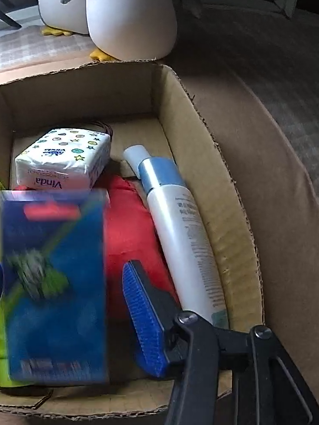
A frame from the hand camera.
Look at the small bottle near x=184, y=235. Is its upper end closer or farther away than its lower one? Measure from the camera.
farther away
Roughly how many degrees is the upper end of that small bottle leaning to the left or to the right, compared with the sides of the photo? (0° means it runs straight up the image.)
left by 19 deg
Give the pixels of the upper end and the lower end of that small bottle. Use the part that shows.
x=144, y=139 and x=213, y=333
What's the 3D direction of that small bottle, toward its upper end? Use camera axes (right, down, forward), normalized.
[-0.30, -0.83, 0.46]
